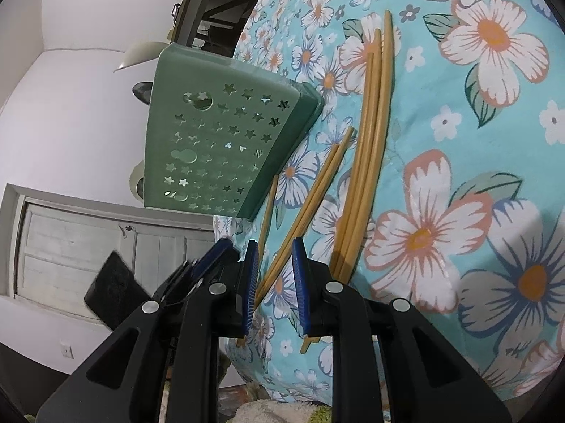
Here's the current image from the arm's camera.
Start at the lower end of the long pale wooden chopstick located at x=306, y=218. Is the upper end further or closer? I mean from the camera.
Closer.

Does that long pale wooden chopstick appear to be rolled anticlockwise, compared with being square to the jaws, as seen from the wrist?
Nope.

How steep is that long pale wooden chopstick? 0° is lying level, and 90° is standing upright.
1 deg.

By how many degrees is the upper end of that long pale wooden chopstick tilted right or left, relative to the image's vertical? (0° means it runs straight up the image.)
29 deg right.

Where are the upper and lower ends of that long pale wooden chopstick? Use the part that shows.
x=353, y=127 and x=254, y=305

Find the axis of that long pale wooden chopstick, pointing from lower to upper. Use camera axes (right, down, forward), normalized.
[0.38, -0.79, -0.48]

